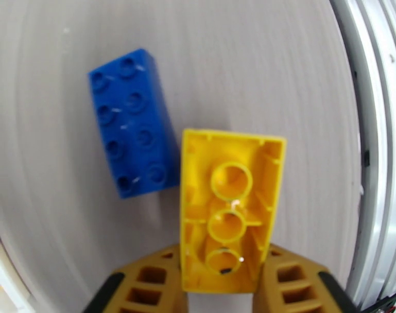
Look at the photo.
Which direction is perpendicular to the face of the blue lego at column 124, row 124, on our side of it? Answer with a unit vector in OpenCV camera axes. (-0.06, 0.17, -0.98)
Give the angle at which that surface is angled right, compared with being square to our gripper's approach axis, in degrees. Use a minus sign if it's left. 0
